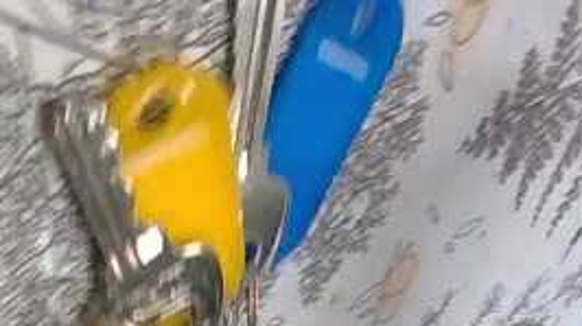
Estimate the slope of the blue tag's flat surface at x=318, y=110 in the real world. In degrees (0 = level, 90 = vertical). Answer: 9°.
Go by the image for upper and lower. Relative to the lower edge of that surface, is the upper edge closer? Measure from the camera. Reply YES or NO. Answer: YES
